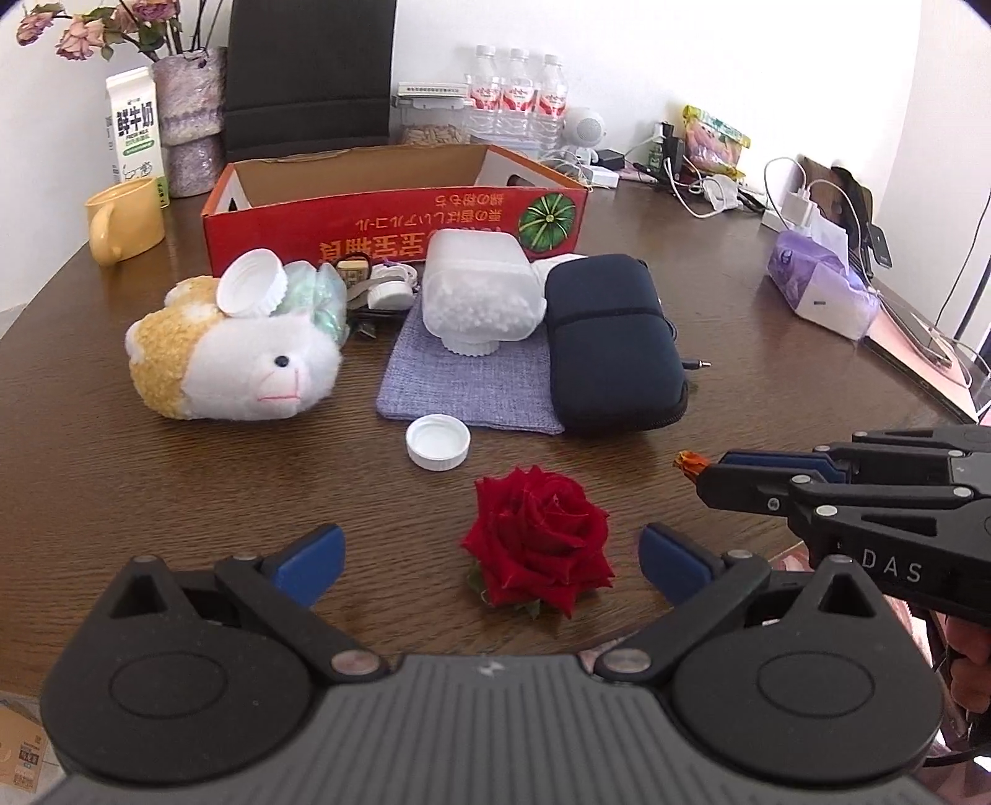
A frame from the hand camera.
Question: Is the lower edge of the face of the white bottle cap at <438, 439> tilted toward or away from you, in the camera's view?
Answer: toward

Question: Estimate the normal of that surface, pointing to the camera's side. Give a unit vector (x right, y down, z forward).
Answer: x=0.11, y=-0.70, z=-0.70

